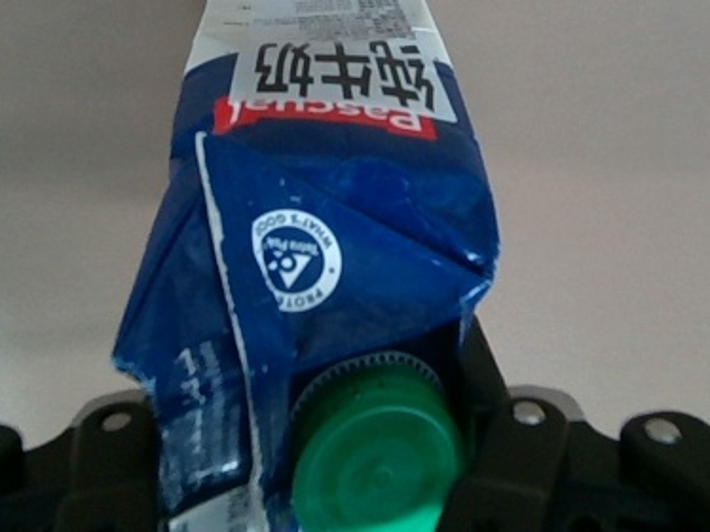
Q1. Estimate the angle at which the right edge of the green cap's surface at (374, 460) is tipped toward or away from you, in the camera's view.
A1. 6 deg away

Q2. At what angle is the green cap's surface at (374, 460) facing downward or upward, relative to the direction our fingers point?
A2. 4 deg down

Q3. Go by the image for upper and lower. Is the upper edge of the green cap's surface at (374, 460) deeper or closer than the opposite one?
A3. closer

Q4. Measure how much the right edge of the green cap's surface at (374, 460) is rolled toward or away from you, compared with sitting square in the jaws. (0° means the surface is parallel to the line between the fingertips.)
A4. 5 deg away

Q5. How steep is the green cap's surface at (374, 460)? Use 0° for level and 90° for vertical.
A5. 15 deg

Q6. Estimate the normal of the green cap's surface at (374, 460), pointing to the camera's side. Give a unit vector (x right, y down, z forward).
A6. x=0.06, y=0.42, z=-0.90

